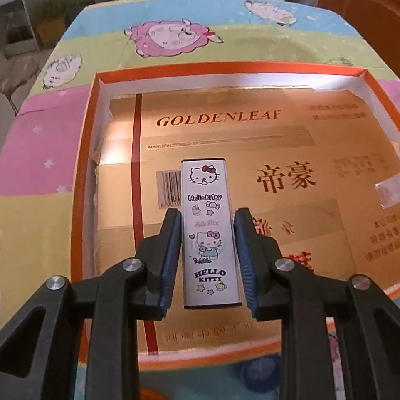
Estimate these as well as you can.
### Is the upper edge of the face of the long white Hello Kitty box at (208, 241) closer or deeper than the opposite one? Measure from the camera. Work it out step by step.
Normal (right, down, forward): (-0.02, -0.39, -0.92)
Result: deeper

